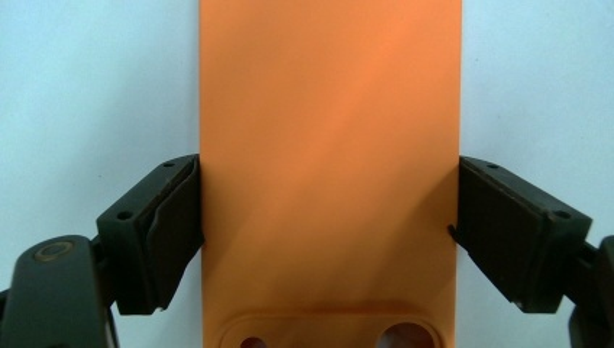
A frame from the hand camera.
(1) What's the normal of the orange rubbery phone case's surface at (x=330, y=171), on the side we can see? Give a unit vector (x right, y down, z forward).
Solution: (0.01, 0.05, -1.00)
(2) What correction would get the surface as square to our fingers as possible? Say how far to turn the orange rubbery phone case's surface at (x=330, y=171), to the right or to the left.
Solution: turn it to the left by 1 deg
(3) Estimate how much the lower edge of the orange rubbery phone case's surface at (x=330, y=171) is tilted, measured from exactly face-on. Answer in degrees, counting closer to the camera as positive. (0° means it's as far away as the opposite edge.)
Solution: -3
